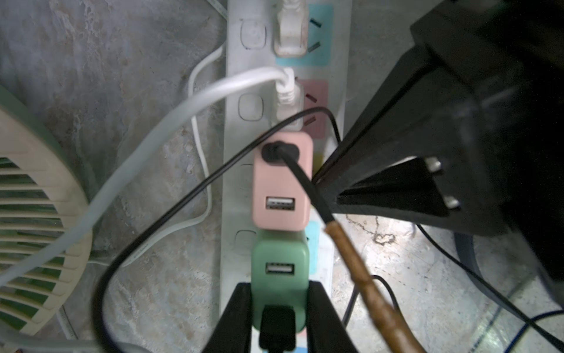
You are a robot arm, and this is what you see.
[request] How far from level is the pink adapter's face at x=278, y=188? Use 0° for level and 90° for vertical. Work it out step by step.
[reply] Normal (right, down, forward): x=-0.04, y=0.04, z=-1.00
Up: x=-0.05, y=0.07, z=-1.00
Result: 2°
